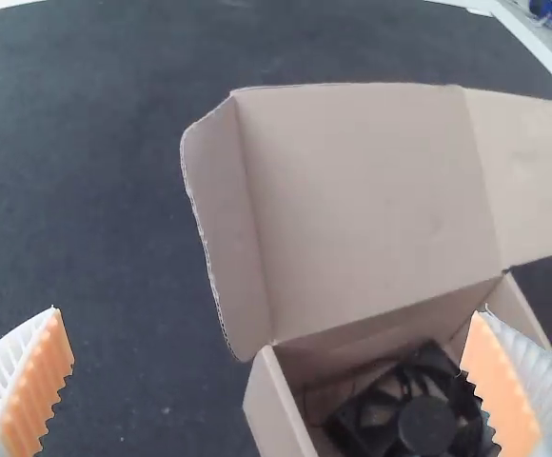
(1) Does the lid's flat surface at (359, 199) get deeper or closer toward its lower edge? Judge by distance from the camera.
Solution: closer
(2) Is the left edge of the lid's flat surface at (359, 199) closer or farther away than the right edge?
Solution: closer
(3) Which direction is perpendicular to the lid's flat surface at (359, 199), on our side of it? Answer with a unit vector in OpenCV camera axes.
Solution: (0.37, -0.11, -0.92)
